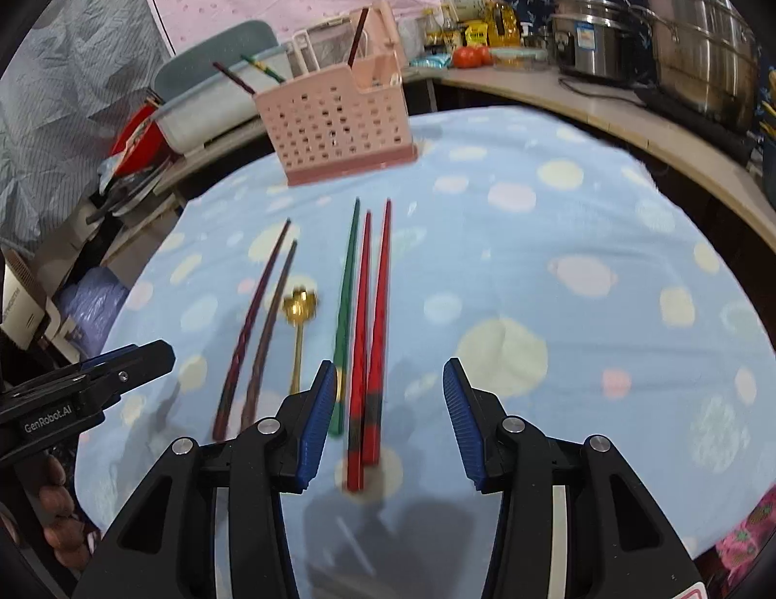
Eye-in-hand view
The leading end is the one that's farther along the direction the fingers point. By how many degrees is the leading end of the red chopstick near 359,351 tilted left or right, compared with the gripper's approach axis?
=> 1 degree left
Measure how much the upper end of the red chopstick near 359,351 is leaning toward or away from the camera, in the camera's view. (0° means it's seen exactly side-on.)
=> 42 degrees away
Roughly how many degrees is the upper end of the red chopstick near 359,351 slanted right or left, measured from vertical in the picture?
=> 3 degrees right
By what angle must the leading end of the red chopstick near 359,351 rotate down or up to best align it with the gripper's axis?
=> Turn it 32 degrees down
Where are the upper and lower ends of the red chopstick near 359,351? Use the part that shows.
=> 369,210 and 354,491
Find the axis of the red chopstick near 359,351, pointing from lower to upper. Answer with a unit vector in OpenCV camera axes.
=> (-0.01, -0.74, 0.68)
